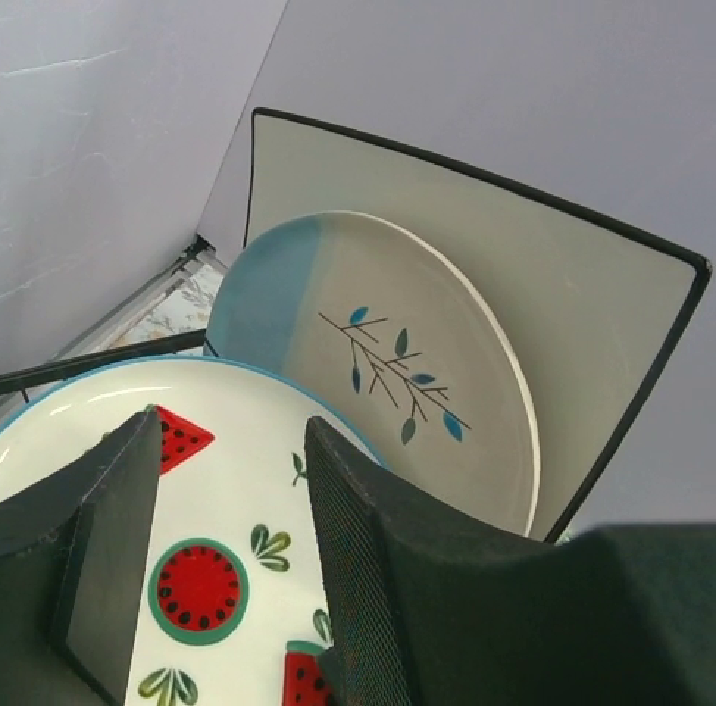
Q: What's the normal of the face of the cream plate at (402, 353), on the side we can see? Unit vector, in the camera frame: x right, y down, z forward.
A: [-0.64, 0.15, -0.75]
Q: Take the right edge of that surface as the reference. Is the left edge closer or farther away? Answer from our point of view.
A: Farther away
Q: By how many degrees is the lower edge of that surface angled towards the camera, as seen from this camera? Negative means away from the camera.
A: -11
